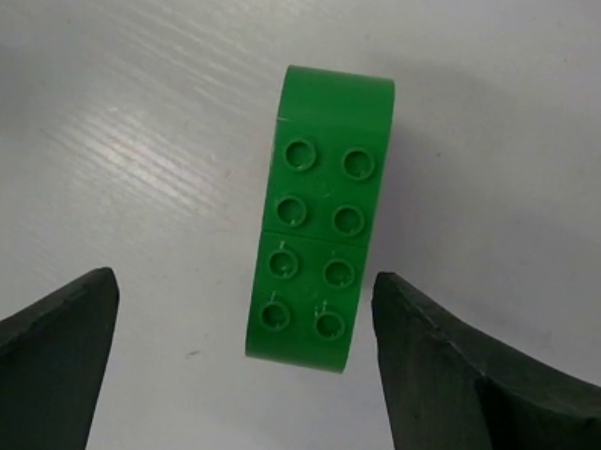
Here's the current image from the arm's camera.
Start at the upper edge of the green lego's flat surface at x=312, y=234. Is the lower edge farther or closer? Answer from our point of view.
Farther
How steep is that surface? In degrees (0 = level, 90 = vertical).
2 deg
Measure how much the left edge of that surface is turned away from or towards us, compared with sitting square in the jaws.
5 deg away
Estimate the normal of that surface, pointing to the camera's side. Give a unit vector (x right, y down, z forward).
x=-0.04, y=0.25, z=-0.97
